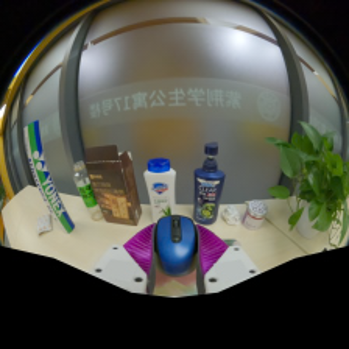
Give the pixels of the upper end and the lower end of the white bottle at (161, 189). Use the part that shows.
(159, 158) and (163, 221)

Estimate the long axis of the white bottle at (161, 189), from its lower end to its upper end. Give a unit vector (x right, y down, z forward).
x=-0.01, y=-0.90, z=-0.43

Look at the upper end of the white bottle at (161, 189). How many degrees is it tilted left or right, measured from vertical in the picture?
4° left.

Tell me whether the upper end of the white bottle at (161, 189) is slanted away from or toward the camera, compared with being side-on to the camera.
Toward.

